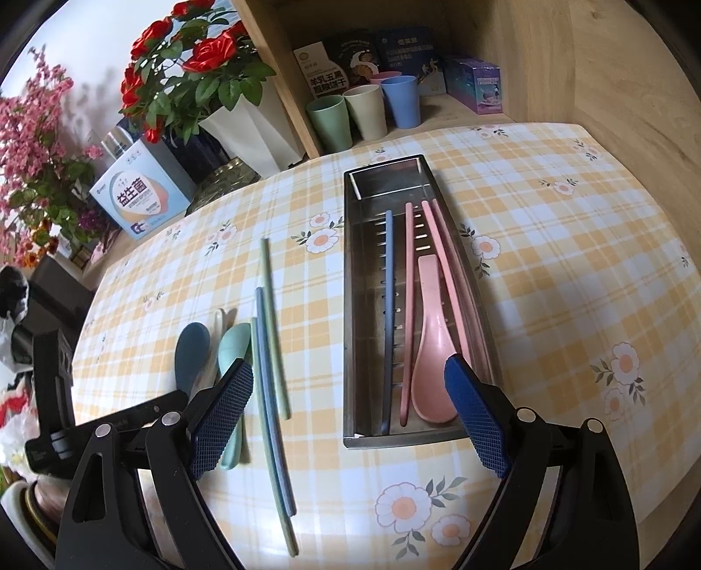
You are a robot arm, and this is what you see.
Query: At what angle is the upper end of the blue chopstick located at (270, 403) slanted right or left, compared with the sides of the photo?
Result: Left by 8°.
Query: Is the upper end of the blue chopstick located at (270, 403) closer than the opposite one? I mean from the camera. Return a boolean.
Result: False
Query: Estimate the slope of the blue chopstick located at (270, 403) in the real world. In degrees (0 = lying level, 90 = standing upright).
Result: 1°.
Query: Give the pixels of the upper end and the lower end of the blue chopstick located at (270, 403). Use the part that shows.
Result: (259, 286) and (292, 516)
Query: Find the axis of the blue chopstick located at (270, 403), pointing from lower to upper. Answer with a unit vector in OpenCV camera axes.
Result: (-0.25, -0.75, 0.61)
